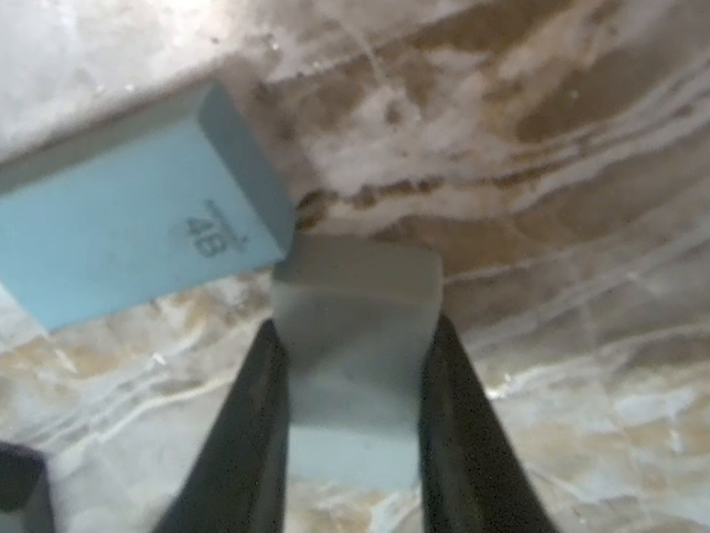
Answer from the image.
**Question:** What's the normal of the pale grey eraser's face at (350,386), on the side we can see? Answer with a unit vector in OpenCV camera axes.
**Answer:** [-0.11, 0.70, -0.71]

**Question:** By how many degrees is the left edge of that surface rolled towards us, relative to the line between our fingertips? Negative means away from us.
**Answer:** -6

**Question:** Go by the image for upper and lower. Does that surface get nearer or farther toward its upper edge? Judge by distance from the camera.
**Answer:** nearer

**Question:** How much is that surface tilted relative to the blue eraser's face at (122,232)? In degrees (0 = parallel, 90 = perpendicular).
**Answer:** 3°

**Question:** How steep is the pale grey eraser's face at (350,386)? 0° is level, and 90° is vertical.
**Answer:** 4°

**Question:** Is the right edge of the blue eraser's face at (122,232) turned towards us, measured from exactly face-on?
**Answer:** yes

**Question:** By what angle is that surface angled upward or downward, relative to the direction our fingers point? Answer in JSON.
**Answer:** {"direction": "up", "degrees": 1}

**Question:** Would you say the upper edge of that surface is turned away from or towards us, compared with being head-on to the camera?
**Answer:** towards

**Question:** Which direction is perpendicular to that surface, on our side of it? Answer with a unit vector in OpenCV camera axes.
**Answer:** [-0.10, 0.73, -0.68]

